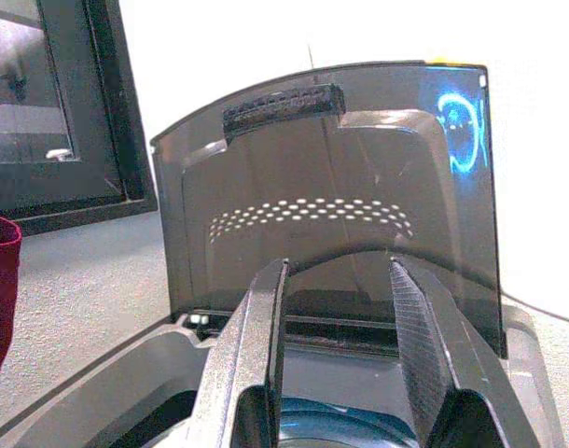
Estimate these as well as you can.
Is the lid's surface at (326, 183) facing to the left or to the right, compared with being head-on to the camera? left
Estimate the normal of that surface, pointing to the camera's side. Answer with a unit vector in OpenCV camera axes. (-0.51, 0.15, -0.84)
